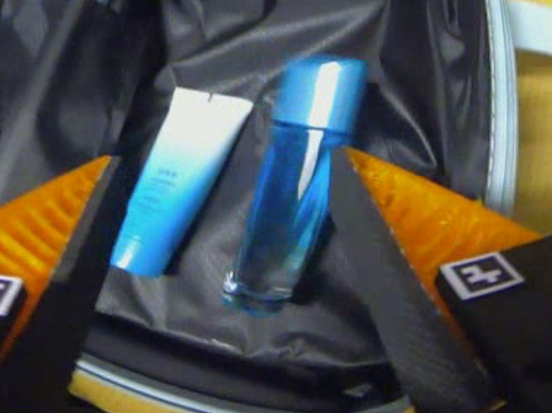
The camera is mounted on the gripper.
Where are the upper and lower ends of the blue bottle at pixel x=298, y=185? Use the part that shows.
x=338, y=57 and x=248, y=308
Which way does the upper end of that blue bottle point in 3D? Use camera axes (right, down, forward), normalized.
[0.27, -0.93, -0.26]
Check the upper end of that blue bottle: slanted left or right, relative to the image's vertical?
right
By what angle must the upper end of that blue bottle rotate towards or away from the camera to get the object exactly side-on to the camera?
turn it away from the camera by 13 degrees
